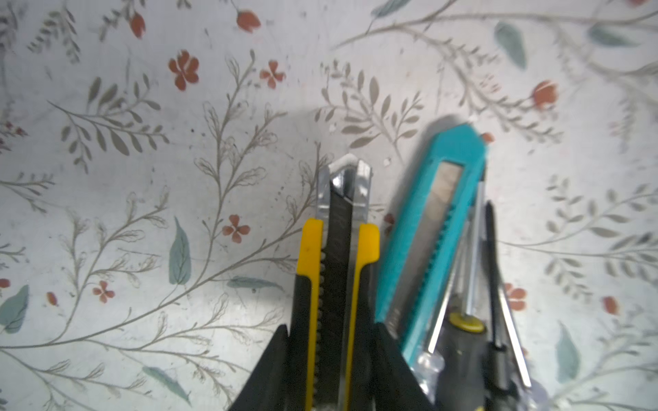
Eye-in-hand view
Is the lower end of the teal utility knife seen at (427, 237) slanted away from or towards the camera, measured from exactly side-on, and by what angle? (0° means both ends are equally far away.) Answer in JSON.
{"direction": "away", "degrees": 6}

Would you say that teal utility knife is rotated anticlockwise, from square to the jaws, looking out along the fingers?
No

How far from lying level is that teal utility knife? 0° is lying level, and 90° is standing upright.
2 degrees

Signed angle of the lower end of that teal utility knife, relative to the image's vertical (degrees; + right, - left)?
-18

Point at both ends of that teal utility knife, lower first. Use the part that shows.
(390, 354) and (465, 118)

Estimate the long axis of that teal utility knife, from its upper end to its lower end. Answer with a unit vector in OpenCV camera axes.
x=-0.28, y=0.95, z=0.09

